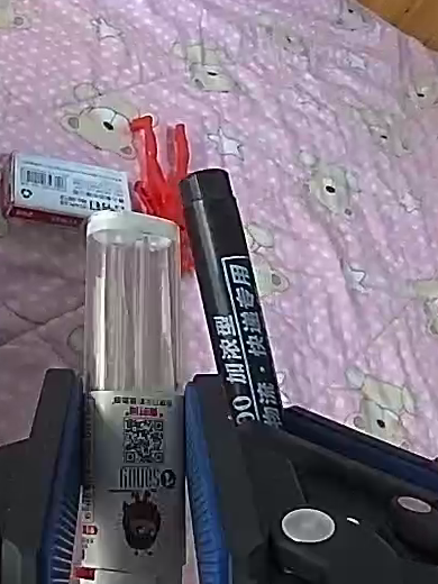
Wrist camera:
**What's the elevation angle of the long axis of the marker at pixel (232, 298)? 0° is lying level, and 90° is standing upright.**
15°

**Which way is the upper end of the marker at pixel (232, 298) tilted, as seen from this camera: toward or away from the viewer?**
away

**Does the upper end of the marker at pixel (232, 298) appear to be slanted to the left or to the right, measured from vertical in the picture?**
left

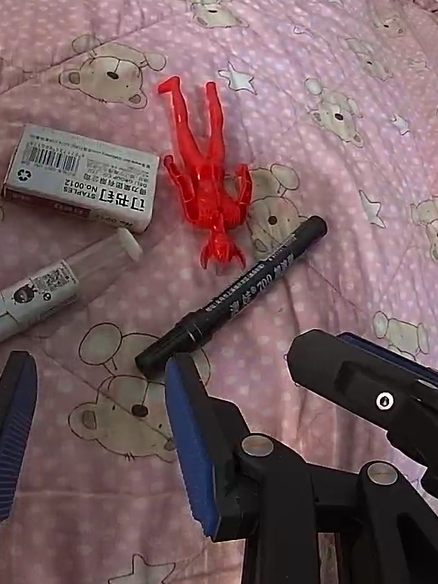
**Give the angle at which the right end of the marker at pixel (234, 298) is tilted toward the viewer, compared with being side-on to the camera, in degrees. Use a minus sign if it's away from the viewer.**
-34

